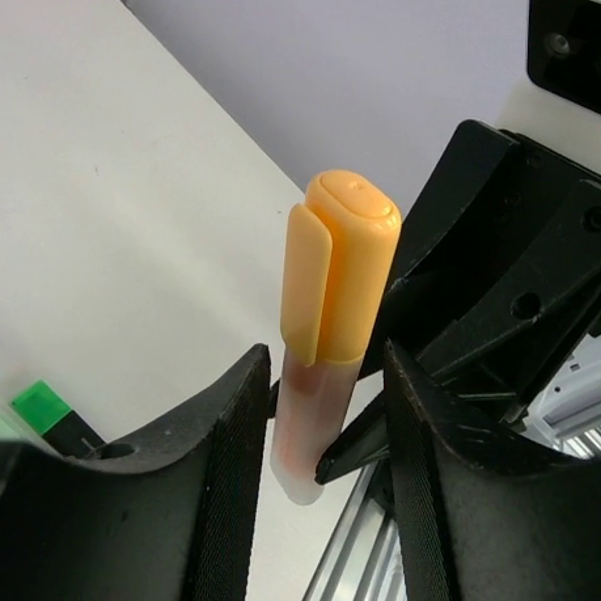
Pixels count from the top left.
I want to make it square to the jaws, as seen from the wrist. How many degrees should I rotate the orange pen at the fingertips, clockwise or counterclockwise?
turn it counterclockwise by 9°
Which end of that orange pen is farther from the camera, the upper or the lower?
the lower end
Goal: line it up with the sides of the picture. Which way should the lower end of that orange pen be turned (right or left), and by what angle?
turn it right by 11°
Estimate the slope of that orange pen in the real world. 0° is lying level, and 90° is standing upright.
60°
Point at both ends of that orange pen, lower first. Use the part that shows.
(292, 502) and (355, 173)
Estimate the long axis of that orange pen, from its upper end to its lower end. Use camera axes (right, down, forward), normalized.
x=-0.11, y=0.75, z=0.65
